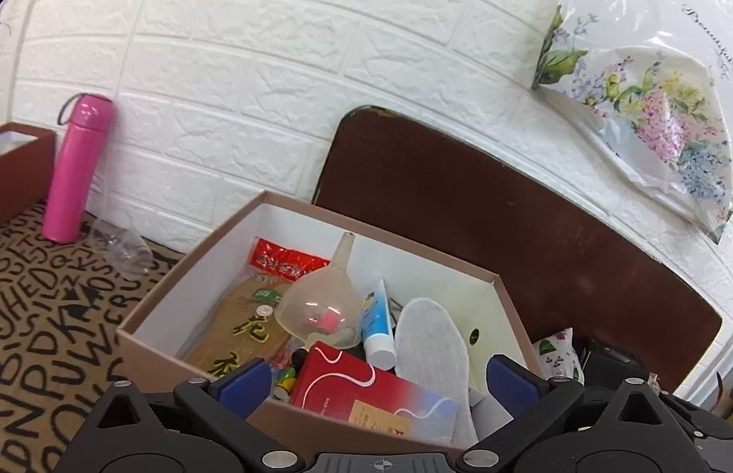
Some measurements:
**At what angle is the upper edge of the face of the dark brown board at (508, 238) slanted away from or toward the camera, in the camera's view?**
toward the camera by 23°

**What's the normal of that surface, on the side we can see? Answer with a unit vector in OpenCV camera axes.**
(-0.06, 0.37, -0.93)

